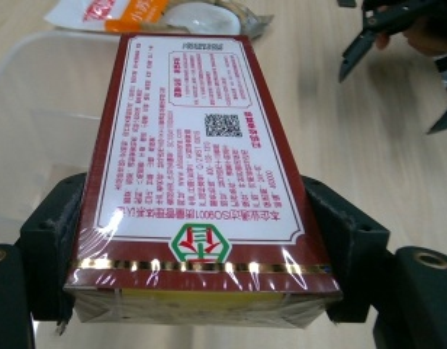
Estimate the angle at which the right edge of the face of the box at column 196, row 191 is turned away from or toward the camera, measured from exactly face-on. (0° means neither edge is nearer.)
away by 8 degrees
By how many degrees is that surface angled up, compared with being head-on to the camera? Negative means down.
37
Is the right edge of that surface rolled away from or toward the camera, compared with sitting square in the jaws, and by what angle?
away by 1 degree
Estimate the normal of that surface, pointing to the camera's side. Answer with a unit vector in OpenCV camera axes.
(0.17, -0.64, -0.75)
